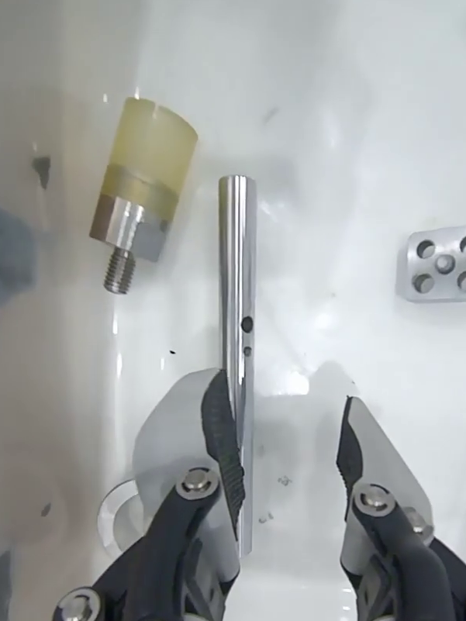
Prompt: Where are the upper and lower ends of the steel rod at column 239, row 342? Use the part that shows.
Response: column 233, row 175 and column 245, row 491

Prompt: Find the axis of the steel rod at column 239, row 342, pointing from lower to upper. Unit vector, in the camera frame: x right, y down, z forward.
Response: (-0.03, -1.00, -0.02)

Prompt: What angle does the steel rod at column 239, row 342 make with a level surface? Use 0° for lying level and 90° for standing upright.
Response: 3°

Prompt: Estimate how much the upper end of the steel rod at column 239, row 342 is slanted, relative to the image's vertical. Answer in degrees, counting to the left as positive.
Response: 2

